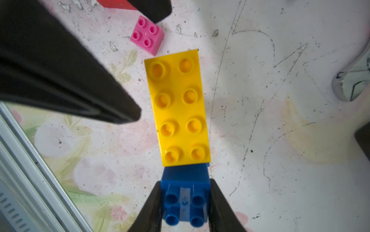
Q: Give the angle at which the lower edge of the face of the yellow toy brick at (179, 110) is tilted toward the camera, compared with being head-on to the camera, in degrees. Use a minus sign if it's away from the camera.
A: -8
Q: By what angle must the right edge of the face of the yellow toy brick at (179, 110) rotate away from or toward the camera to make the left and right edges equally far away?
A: turn it away from the camera by 5 degrees
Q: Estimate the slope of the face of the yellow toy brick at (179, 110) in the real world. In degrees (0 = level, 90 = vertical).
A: 0 degrees
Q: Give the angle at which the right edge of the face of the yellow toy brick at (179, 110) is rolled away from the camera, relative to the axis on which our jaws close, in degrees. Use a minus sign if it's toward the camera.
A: -2
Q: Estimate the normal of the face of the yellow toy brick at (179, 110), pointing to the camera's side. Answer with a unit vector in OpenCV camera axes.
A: [-0.04, 0.18, -0.98]
